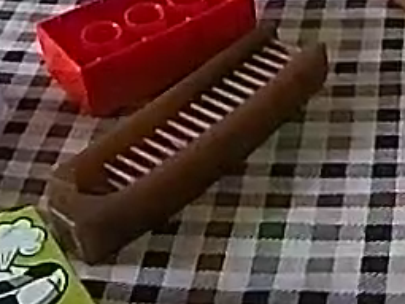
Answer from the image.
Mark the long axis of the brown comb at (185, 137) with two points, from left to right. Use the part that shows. (54, 233) and (314, 37)
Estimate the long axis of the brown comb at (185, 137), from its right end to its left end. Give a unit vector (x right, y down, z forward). x=-0.67, y=0.55, z=-0.50
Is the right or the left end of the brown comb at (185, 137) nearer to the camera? left
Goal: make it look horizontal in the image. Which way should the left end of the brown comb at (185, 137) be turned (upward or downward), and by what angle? turn it 37 degrees up
